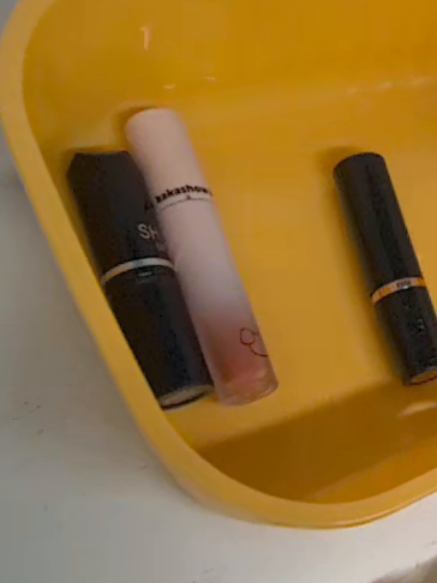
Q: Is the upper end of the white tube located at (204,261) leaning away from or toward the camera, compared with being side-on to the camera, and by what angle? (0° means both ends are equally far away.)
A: Away by 22 degrees.
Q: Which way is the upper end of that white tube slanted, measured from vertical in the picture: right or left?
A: Left.
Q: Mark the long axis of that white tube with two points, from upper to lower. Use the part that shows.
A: (147,108) and (255,399)
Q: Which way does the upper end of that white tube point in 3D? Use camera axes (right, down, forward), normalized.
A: [-0.30, -0.89, 0.33]
